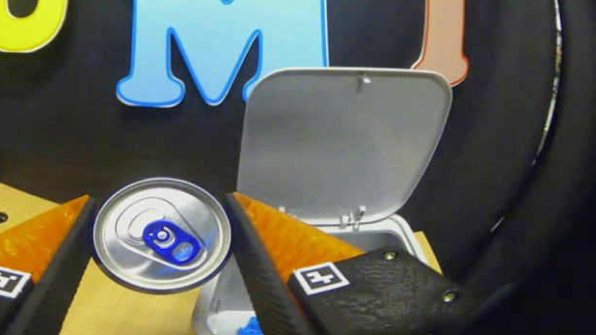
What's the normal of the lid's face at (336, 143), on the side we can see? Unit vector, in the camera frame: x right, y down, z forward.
[0.07, 0.61, -0.79]
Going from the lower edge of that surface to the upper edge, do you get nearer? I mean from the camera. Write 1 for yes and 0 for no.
1
